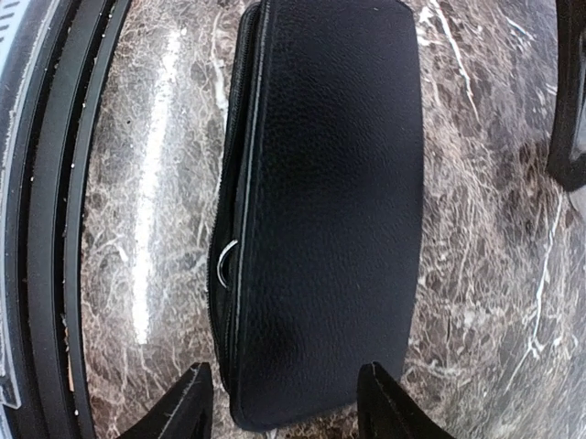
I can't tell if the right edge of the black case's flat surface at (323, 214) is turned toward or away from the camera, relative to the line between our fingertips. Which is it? away
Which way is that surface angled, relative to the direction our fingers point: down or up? up
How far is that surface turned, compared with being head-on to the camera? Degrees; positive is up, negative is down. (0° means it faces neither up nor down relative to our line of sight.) 0
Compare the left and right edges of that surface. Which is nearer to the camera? left
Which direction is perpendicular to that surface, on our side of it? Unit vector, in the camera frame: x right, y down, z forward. (0.40, 0.01, -0.92)
